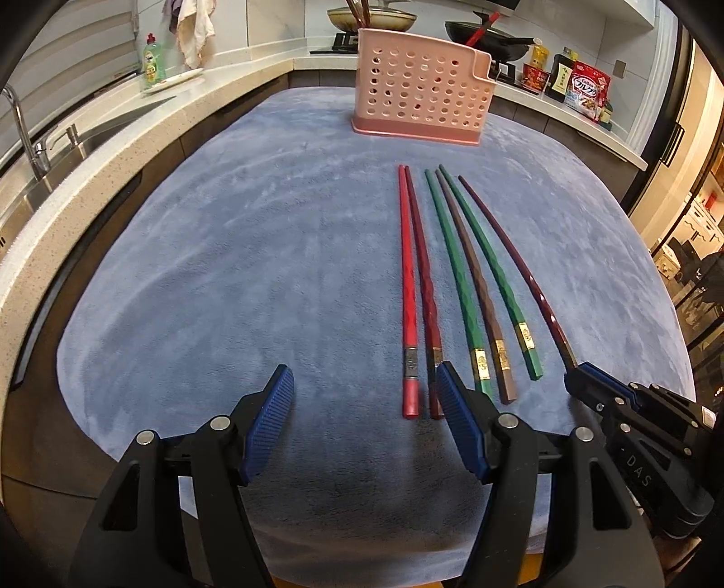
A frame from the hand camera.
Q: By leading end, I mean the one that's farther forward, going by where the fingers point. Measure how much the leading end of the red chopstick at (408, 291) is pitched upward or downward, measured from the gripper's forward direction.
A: upward by 40°
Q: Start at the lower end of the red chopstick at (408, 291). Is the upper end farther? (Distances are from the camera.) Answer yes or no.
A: yes
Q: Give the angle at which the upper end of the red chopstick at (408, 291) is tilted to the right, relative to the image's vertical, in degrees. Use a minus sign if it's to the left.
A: -2
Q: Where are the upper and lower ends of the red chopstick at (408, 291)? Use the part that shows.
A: (400, 164) and (410, 418)
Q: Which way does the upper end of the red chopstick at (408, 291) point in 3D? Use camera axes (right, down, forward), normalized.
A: [0.07, -0.82, 0.57]
